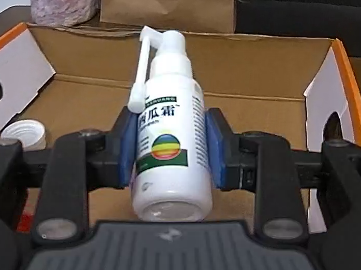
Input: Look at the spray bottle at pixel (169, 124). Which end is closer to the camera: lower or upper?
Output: lower
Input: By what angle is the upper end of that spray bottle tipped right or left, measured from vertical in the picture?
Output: 3 degrees left
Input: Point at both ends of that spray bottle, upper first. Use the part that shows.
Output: (163, 25) and (174, 222)
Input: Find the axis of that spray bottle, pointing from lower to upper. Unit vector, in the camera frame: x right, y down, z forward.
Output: x=-0.06, y=-0.74, z=0.67
